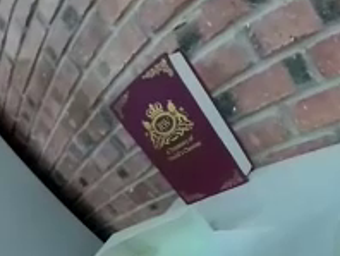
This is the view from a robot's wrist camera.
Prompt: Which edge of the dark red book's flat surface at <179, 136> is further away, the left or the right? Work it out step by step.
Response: Normal (right, down, forward): x=-0.55, y=0.42, z=-0.73
Result: left

